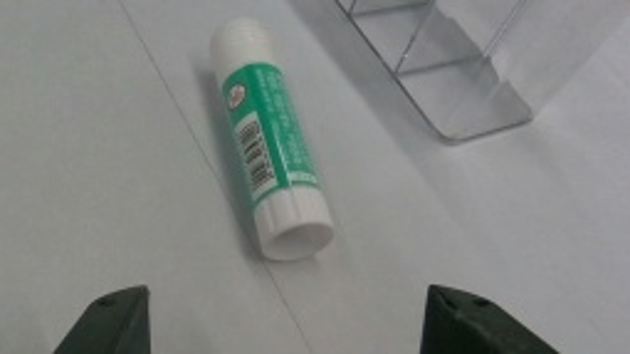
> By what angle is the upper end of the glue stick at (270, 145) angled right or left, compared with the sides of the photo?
17 degrees left.
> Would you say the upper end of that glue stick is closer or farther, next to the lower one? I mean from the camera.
Farther.
